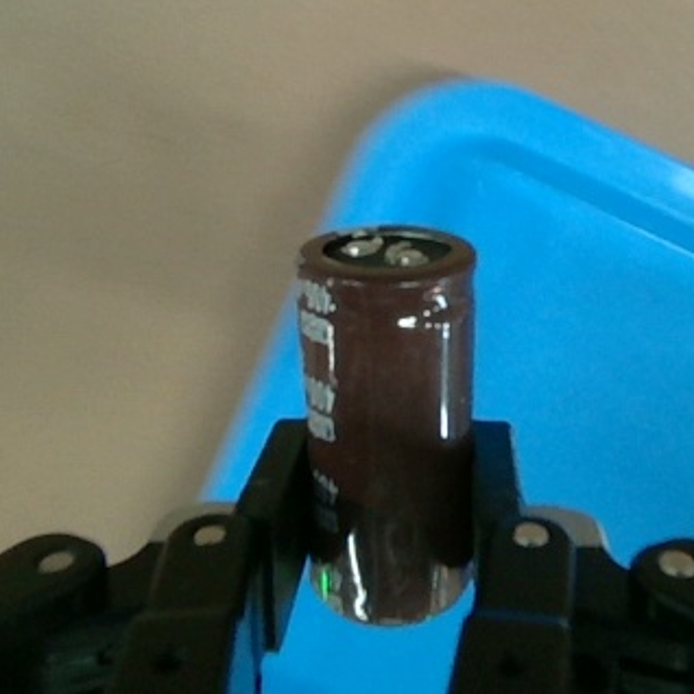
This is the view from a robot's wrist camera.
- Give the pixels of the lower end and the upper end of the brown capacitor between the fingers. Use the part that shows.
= (x=392, y=623) and (x=385, y=227)
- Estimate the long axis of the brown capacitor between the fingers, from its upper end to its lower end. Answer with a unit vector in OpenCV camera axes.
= x=0.04, y=0.93, z=0.36
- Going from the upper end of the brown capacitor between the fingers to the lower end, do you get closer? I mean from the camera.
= No
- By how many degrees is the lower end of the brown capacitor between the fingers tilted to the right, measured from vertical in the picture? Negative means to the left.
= 1
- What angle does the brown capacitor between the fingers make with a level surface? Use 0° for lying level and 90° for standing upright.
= 2°
